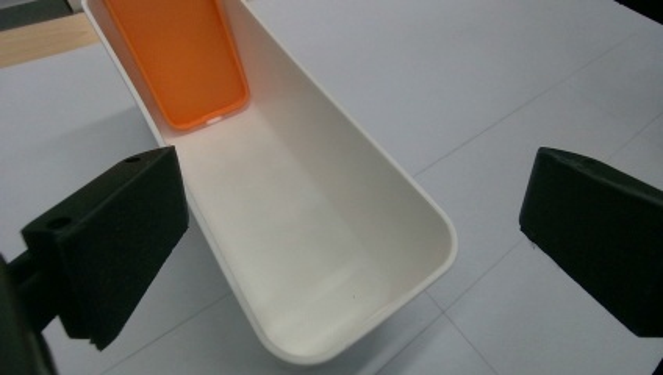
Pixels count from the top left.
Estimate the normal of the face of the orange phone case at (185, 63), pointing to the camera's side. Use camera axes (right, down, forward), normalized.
[0.52, 0.41, -0.75]
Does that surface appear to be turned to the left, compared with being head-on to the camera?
No.
